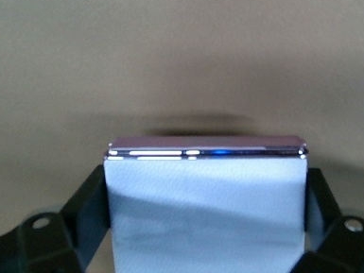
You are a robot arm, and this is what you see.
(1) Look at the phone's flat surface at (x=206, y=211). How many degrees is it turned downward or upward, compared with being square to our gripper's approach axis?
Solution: down by 5 degrees
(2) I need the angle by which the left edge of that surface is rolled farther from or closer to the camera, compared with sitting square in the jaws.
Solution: farther by 1 degree
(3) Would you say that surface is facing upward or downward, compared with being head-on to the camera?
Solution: down
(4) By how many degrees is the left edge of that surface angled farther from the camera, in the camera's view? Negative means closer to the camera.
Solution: 5
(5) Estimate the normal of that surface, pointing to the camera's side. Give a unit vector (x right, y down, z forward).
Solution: [-0.14, 0.43, -0.89]
